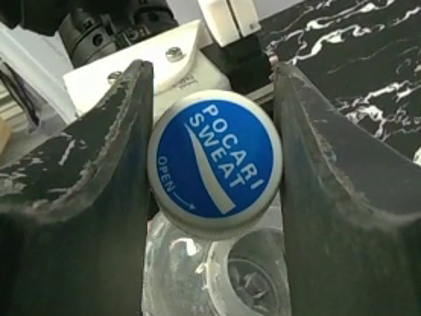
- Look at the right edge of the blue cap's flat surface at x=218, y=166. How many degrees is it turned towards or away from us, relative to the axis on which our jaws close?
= 1° towards.
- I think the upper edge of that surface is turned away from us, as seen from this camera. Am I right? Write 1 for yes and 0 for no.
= 1
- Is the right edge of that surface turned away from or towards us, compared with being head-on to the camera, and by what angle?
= 2° towards.
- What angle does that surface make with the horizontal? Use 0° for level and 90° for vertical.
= 36°.
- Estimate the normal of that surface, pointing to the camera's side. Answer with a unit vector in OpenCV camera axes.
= (-0.04, -0.18, -0.98)
